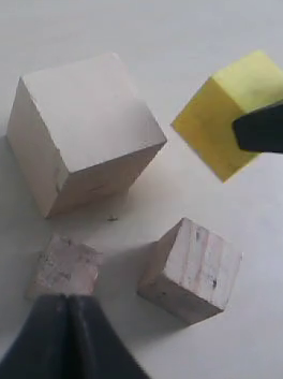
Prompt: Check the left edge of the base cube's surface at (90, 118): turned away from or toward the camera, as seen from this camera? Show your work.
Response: Normal (right, down, forward): [0.36, -0.43, -0.83]
Result: toward the camera

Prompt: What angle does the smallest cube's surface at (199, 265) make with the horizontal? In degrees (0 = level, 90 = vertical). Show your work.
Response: Normal (right, down, forward): [0.37, -0.44, -0.82]
Up: [0.35, -0.43, -0.83]
Result: 1 degree

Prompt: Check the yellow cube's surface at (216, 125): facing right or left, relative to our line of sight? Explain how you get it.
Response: Normal (right, down, forward): [-0.66, 0.48, -0.58]
Result: left

